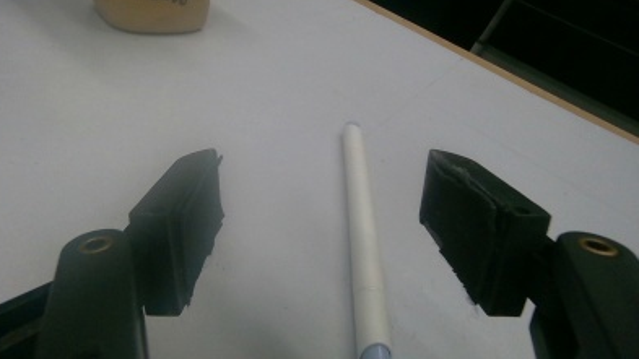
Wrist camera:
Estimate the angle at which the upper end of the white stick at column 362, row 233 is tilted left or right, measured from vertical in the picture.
Left by 6°.
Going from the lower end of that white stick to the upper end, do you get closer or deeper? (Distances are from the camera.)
Deeper.
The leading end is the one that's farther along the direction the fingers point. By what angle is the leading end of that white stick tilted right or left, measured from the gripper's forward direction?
Right by 4°.
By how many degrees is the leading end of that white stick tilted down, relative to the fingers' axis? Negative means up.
-23
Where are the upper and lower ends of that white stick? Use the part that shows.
column 350, row 124 and column 375, row 358
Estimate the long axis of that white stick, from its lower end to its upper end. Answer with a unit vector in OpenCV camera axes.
x=0.01, y=-0.69, z=0.72
